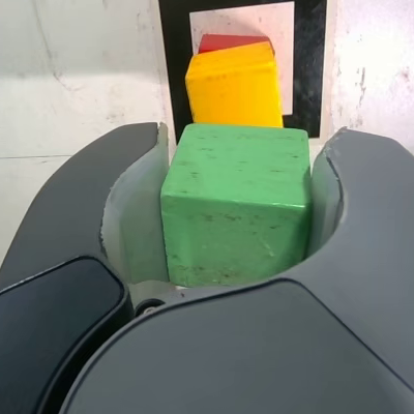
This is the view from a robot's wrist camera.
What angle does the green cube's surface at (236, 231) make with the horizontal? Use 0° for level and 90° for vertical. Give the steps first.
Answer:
Normal (right, down, forward): [-0.15, 0.59, -0.79]
Up: [-0.06, 0.57, -0.82]
Result: 6°.
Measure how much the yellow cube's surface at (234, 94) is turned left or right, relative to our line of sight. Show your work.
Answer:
Normal (right, down, forward): [-0.08, 0.60, -0.80]
Result: 1° left.
